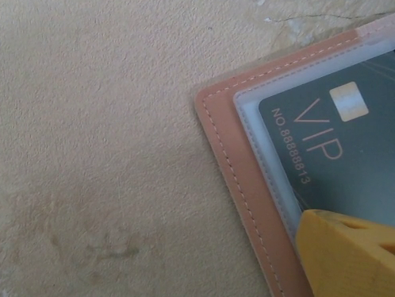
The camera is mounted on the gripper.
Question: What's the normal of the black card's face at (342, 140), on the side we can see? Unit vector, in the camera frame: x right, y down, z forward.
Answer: [0.01, 0.01, -1.00]

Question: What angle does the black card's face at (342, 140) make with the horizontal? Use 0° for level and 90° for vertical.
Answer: 4°

